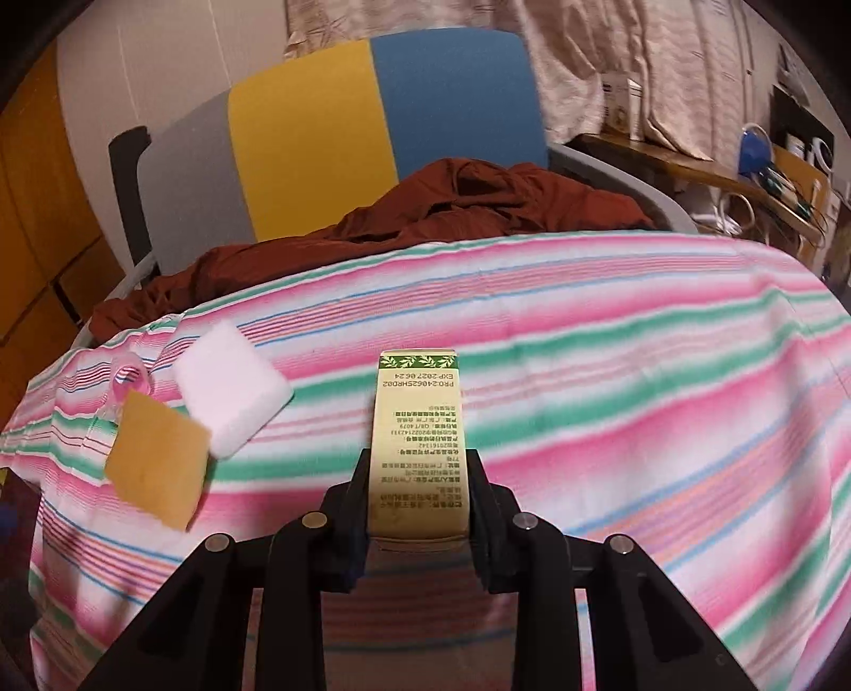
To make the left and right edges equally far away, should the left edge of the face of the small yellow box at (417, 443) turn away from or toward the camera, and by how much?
Turn it 2° toward the camera
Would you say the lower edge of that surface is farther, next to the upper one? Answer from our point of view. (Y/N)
N
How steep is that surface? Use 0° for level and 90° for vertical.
8°
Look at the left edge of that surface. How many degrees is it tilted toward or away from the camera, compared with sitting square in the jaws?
2° away from the camera
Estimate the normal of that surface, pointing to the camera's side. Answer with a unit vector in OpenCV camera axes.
(-0.01, -0.69, -0.72)
